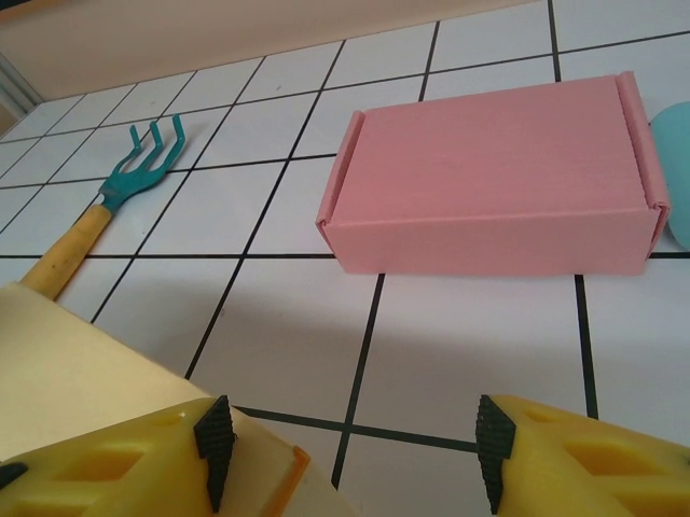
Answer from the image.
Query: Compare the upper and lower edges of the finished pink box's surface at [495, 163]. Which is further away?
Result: the upper edge
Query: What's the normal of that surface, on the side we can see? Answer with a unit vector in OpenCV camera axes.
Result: [-0.31, -0.61, -0.73]
